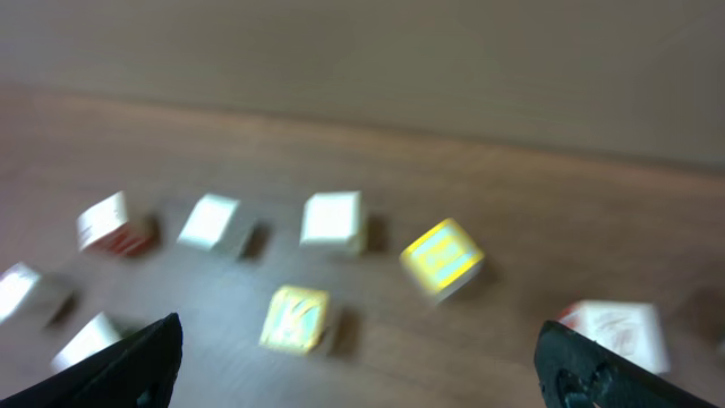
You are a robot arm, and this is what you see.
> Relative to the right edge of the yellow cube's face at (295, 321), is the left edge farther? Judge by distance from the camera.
yes
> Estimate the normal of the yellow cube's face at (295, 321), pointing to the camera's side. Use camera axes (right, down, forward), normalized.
x=-0.22, y=-0.39, z=-0.90
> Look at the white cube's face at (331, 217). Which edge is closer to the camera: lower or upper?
lower
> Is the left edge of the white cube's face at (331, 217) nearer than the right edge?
no
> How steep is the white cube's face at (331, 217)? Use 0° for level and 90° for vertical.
5 degrees
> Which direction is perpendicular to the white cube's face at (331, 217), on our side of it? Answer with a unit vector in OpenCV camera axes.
x=-0.20, y=-0.36, z=-0.91
